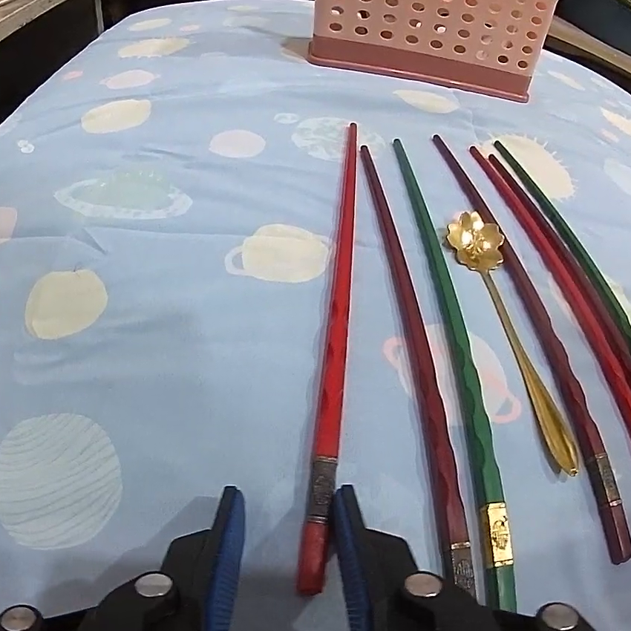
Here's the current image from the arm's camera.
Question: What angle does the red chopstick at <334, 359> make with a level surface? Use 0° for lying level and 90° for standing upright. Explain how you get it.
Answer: Ends: lower <308, 595>; upper <352, 122>
Axis, upper to lower (right, down, forward): (-0.10, 0.78, -0.62)
Up: (0.09, -0.61, -0.79)
Result: 0°

